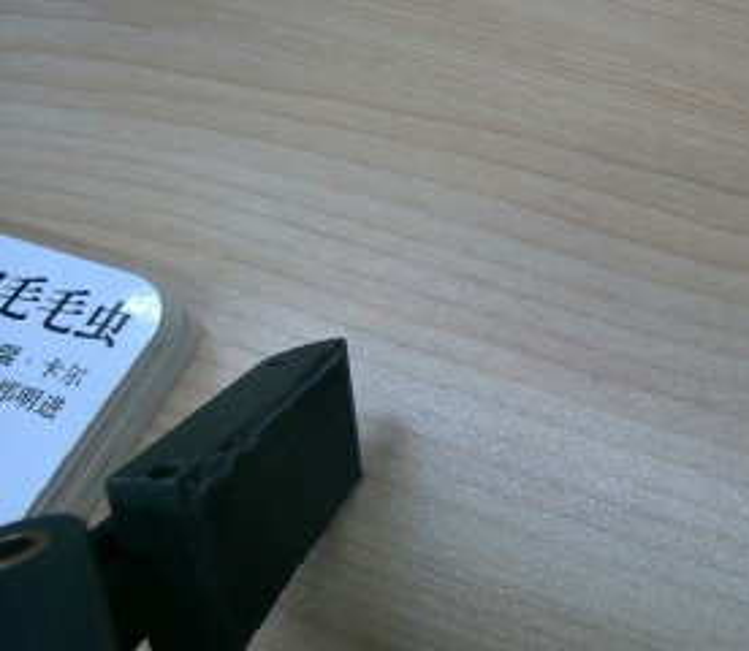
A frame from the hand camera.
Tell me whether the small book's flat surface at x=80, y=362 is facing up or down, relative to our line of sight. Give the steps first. Normal (right, down, forward): x=-0.27, y=-0.45, z=-0.85
Result: up
